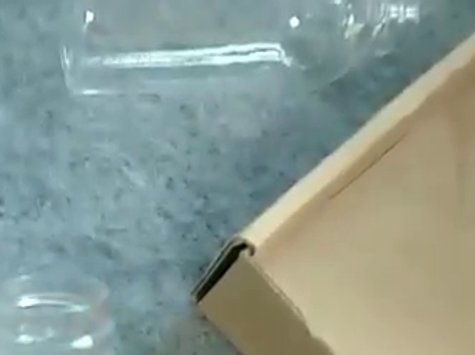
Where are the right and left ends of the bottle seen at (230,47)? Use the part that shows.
(418,38) and (62,56)
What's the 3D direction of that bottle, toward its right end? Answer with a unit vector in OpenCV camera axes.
(0.92, -0.05, 0.40)
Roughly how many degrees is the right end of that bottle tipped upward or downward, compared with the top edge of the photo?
3 deg up
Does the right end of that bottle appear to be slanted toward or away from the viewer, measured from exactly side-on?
away
